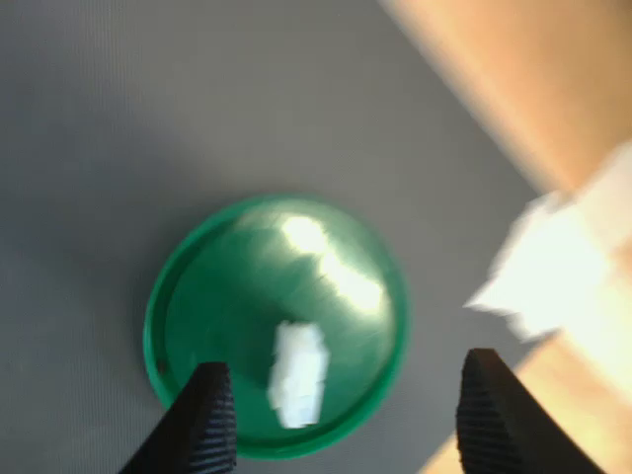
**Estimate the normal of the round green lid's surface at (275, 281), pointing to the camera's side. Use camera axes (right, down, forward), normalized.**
x=0.22, y=0.20, z=-0.95

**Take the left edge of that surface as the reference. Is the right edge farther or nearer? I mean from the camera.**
Farther

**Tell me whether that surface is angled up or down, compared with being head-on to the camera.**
Down

